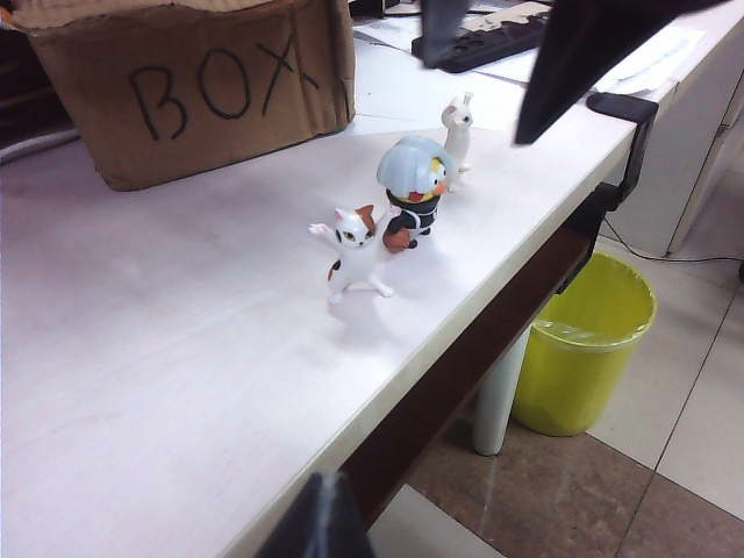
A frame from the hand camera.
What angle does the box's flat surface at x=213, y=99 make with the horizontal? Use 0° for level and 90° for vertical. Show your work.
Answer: Normal (right, down, forward): x=0.50, y=0.58, z=-0.64
Up: x=-0.05, y=-0.74, z=-0.67
Result: 88 degrees.
